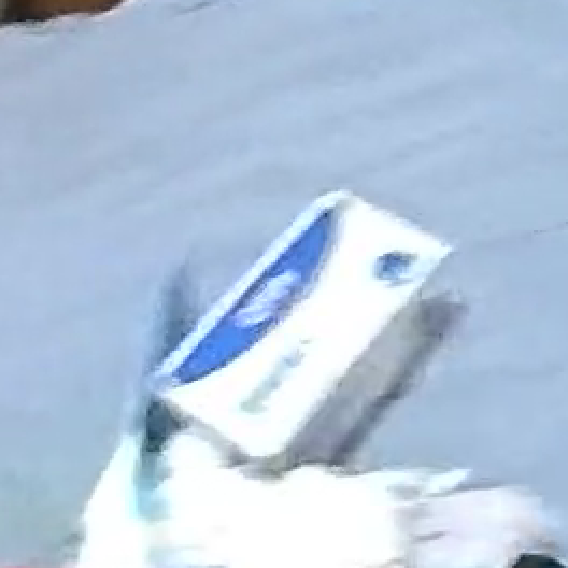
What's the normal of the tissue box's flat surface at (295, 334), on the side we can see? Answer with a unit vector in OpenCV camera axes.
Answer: x=-0.10, y=-0.66, z=-0.75
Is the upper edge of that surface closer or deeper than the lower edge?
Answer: deeper
